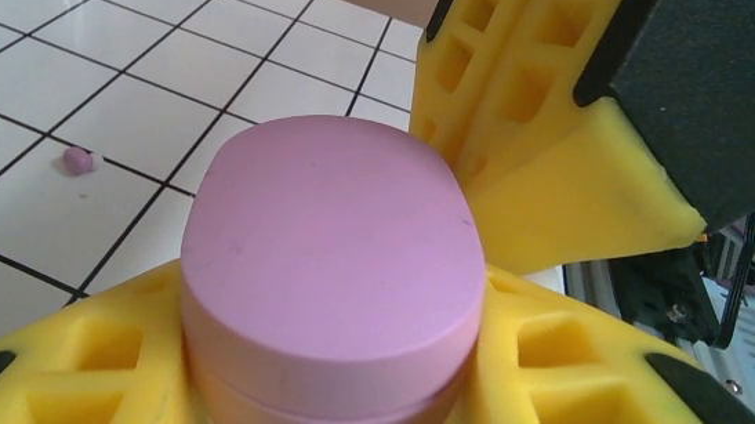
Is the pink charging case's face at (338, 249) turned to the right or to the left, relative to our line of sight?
to the right
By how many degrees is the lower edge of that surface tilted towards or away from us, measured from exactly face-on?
towards us by 42°
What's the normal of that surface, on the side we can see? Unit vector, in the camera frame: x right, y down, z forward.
x=0.15, y=-0.72, z=-0.68
